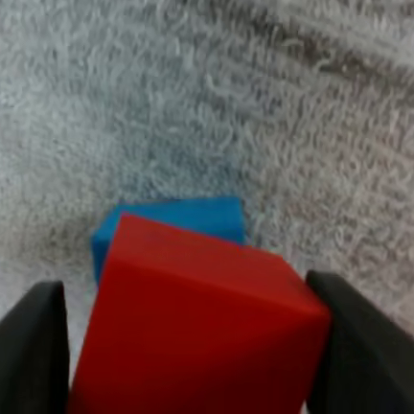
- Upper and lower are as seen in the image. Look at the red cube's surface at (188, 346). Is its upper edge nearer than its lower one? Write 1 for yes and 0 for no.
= 1
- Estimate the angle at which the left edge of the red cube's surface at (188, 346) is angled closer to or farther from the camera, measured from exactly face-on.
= Closer by 5 degrees.
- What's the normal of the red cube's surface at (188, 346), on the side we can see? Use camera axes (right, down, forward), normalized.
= (0.11, 0.17, -0.98)
